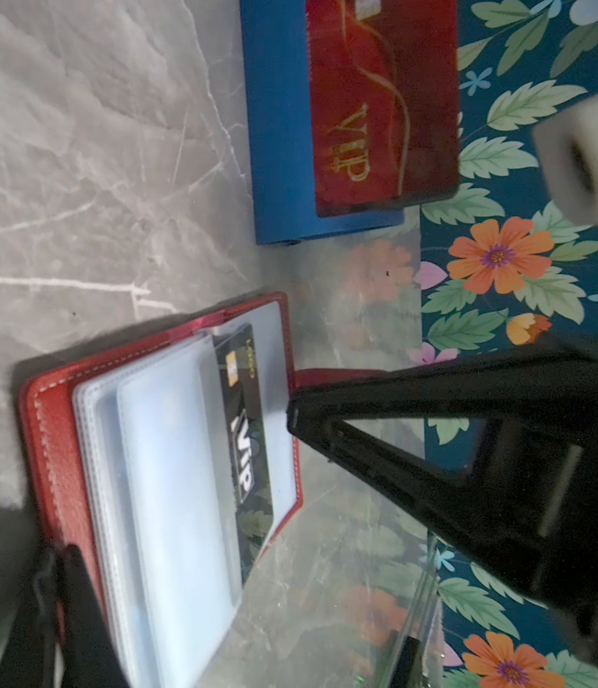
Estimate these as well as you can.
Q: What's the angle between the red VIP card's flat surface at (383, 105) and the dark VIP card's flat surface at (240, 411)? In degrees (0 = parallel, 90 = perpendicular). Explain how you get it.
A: Normal (right, down, forward): x=0.16, y=0.16, z=-0.97
Other normal: x=0.95, y=-0.07, z=-0.30
Result: 64 deg
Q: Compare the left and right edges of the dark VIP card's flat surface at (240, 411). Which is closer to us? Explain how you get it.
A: Normal (right, down, forward): x=0.95, y=-0.07, z=-0.30
Result: The left edge
